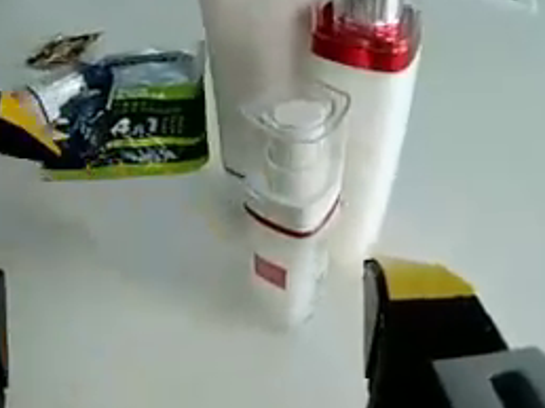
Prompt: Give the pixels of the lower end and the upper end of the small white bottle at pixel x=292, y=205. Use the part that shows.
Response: x=277, y=325 and x=300, y=84

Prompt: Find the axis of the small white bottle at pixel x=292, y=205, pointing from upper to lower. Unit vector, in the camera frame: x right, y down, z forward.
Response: x=-0.03, y=0.74, z=0.67

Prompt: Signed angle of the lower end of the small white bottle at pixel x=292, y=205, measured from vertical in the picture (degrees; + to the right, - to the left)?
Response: -5

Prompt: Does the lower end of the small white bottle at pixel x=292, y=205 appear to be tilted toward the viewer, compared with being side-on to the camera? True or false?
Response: False

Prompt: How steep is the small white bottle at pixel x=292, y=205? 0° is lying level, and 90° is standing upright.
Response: 81°

